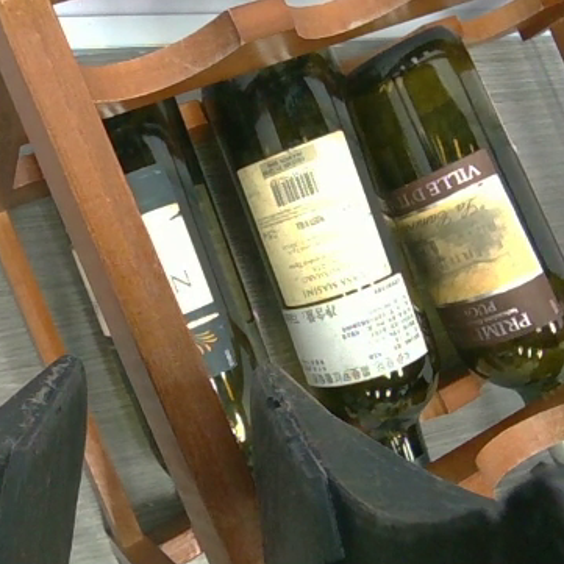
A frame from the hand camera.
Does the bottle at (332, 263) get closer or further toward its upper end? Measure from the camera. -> closer
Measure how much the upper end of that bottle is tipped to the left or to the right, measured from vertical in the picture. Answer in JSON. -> {"direction": "left", "degrees": 20}
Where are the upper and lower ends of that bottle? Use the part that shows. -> (257, 65) and (407, 466)
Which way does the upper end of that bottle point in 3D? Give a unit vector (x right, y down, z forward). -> [-0.35, -0.92, -0.15]
